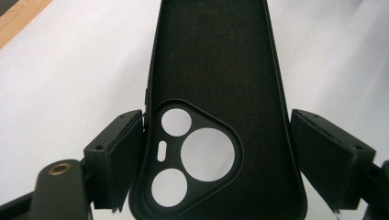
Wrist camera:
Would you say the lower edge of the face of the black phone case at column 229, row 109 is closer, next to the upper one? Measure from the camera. yep
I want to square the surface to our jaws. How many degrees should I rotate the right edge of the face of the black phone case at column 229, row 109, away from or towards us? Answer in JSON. {"turn": "away", "degrees": 6}
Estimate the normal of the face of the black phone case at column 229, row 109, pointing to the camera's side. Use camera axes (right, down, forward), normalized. [-0.10, -0.39, -0.91]
